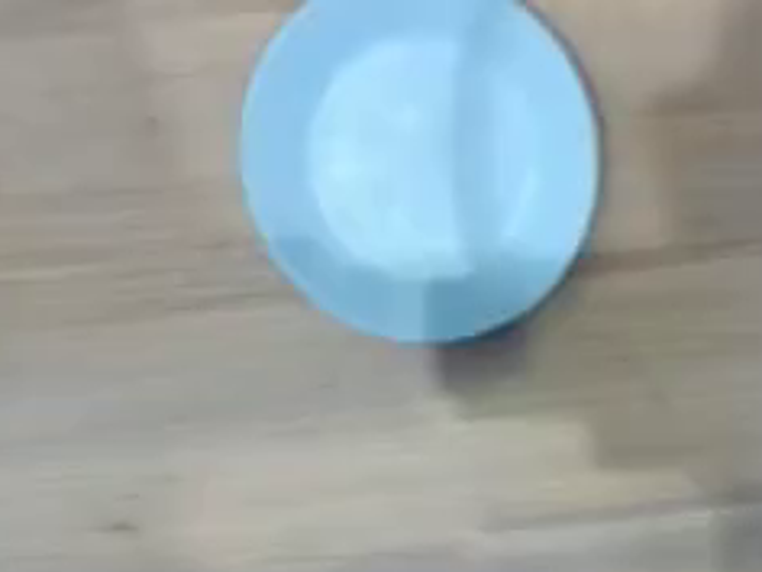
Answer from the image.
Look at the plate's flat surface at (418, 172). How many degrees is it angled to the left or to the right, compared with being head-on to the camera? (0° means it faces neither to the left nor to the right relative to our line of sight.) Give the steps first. Normal (right, down, forward): x=-0.17, y=0.15, z=-0.97
Result: 8 deg left
